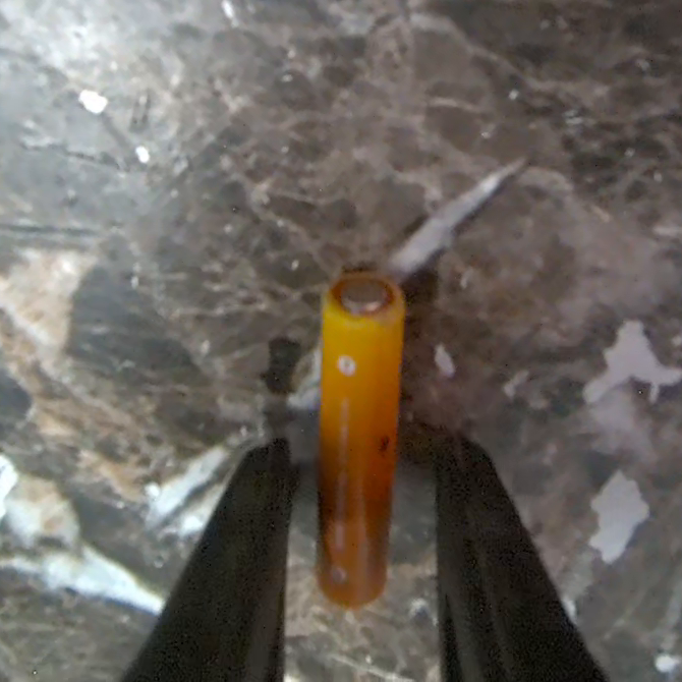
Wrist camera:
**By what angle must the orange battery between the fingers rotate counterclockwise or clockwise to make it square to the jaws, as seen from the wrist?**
Turn it 3° CCW

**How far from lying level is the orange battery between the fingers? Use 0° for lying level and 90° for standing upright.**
1°

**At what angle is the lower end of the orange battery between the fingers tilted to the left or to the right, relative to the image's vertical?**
3° left

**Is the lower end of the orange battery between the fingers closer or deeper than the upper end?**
Deeper

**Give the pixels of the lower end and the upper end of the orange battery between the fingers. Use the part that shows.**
(347, 607) and (367, 272)

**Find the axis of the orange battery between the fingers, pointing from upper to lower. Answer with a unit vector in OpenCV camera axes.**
(-0.04, 0.82, 0.58)

